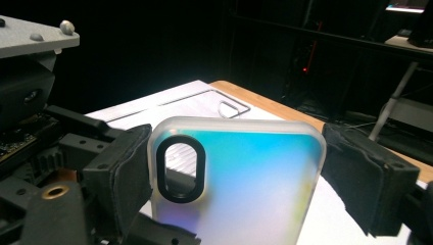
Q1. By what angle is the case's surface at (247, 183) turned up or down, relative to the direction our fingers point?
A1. Down by 1°

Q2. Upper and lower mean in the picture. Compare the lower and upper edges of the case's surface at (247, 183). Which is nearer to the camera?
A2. Upper

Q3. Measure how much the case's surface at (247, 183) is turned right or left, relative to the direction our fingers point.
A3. Right by 1°

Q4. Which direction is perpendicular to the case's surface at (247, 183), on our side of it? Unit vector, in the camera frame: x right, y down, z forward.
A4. [0.02, 0.33, -0.94]

